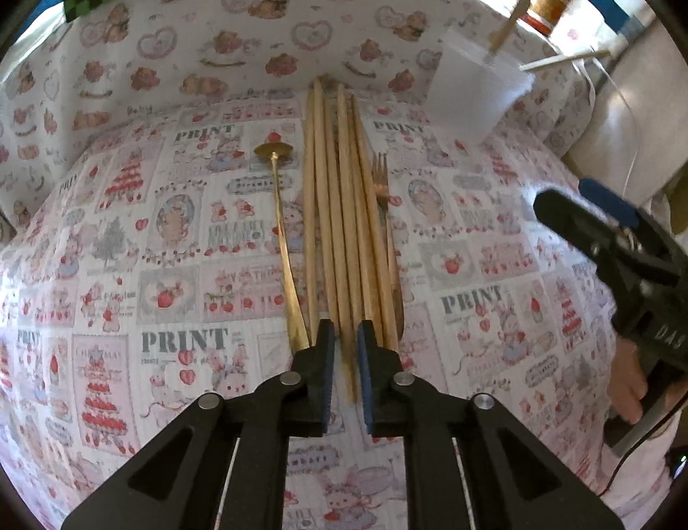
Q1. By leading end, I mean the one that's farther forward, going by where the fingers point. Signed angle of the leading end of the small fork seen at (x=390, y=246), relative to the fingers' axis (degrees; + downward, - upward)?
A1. -49

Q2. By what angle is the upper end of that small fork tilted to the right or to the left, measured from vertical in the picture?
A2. 8° left

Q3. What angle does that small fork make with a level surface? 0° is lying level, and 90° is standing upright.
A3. 0°

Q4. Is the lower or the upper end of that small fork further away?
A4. Upper

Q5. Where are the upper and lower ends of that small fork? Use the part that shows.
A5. (x=375, y=153) and (x=401, y=340)

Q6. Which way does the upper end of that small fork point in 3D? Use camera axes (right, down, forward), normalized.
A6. [-0.04, -0.91, 0.41]

